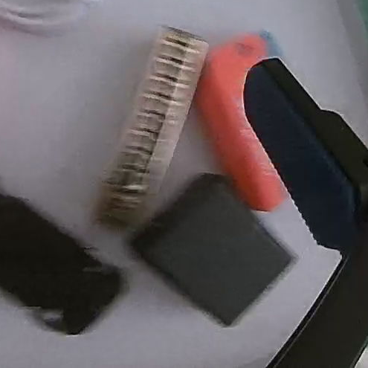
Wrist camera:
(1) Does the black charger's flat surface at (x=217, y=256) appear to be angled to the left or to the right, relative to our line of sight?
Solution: Right.
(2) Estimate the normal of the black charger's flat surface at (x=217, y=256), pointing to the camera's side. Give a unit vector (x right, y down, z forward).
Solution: x=0.28, y=0.11, z=-0.95
